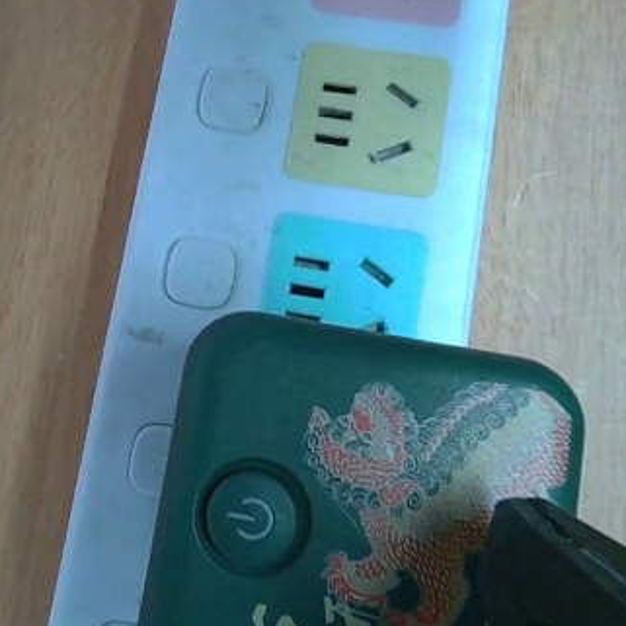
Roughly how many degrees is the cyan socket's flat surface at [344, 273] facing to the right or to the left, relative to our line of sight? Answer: 7° to the right.
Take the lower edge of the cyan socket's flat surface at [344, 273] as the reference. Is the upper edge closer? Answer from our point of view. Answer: Nope.
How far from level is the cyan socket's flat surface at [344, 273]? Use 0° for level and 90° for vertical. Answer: 0°.
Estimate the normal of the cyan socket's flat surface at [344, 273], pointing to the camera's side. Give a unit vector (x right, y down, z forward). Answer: (0.09, -0.13, -0.99)
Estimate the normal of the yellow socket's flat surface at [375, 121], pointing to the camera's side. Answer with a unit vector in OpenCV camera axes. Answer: (0.09, -0.13, -0.99)
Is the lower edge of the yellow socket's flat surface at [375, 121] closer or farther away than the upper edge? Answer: Closer.
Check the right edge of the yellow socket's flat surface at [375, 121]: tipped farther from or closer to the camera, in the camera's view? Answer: Farther from the camera.
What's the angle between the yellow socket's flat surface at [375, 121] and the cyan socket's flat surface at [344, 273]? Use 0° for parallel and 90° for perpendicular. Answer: 0°.
